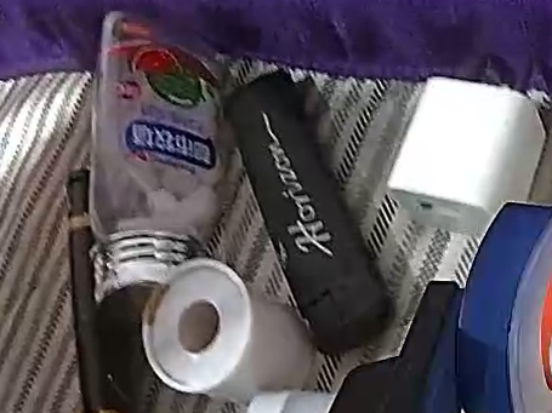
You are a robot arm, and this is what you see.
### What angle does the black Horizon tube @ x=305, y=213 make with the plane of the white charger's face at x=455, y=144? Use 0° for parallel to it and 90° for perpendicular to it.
0°.

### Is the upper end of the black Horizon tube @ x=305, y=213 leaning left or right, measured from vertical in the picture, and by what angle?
21° left.

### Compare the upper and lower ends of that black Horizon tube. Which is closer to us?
The lower end.

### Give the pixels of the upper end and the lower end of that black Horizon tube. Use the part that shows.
x=256, y=75 and x=362, y=348

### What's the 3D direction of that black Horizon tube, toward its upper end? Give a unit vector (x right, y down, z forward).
[-0.29, -0.79, 0.54]

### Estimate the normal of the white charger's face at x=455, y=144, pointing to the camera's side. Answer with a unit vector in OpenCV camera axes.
[-0.49, -0.36, -0.79]

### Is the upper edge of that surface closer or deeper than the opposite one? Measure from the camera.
Deeper.

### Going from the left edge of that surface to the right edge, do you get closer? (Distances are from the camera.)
Yep.

